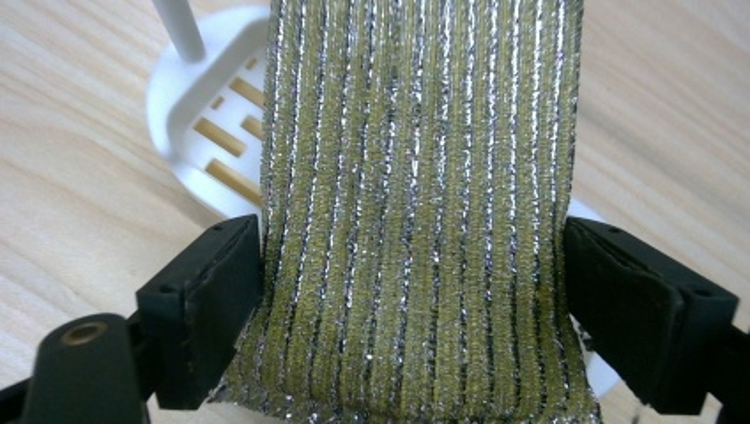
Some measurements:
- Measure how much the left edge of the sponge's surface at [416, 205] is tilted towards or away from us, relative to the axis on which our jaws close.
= 1° away
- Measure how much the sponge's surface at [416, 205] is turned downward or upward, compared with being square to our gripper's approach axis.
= 24° up
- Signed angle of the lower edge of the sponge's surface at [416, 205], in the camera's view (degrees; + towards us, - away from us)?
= 7
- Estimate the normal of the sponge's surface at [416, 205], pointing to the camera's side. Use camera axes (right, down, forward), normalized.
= (-0.01, -0.10, -1.00)
